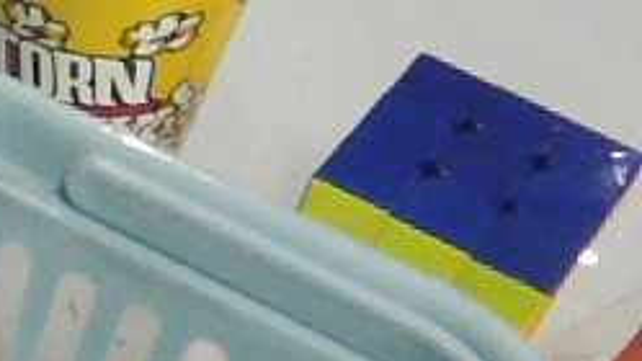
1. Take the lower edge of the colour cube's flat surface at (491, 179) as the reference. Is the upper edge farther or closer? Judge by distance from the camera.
farther
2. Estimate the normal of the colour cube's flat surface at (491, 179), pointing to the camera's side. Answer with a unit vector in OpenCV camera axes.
[0.33, -0.72, -0.62]
